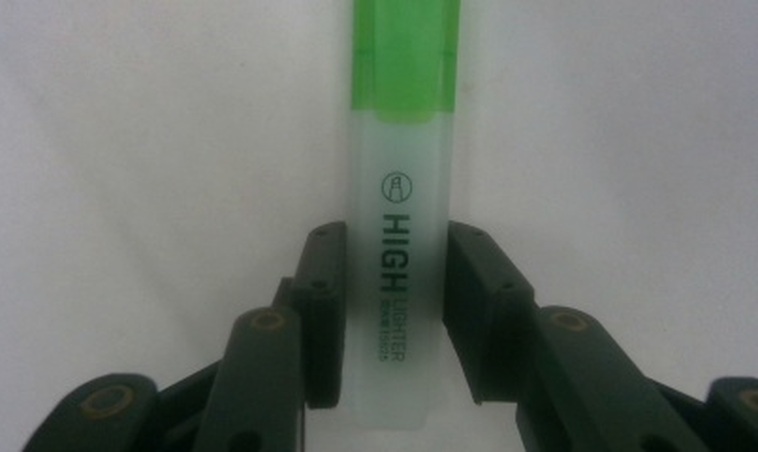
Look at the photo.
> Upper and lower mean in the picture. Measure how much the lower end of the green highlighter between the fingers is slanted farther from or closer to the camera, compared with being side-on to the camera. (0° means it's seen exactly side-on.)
farther by 12 degrees
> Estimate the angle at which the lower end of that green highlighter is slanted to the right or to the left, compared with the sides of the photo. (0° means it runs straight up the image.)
left by 2 degrees
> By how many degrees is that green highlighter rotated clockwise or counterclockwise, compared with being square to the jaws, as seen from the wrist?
0 degrees
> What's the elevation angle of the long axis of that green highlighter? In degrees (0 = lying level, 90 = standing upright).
1 degree
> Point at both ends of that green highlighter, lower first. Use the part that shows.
(390, 428) and (404, 0)
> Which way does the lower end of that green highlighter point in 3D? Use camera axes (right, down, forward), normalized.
[-0.02, 0.98, 0.19]
